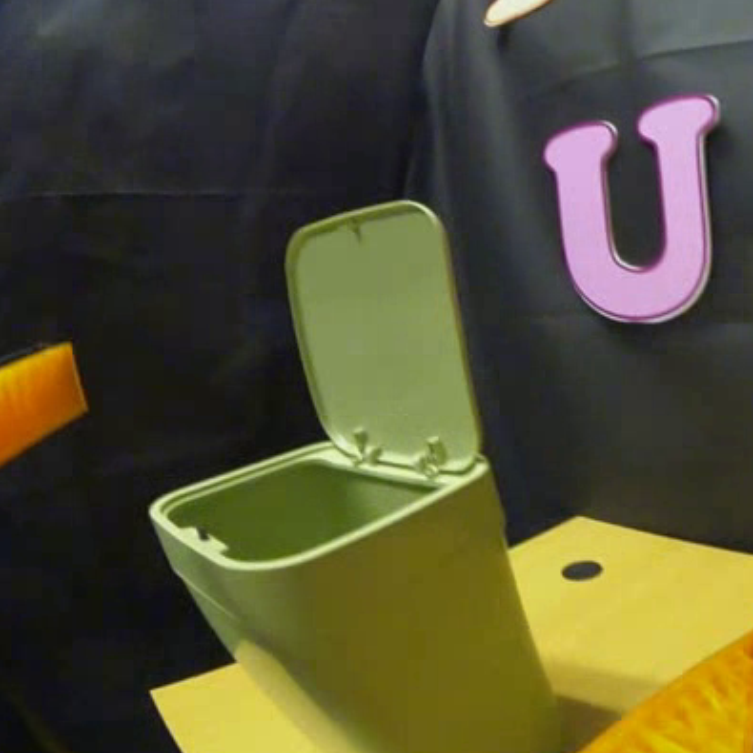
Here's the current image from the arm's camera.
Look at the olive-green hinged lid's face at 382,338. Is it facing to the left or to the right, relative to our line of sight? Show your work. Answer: Normal (right, down, forward): x=-0.73, y=0.30, z=-0.61
Result: to the left
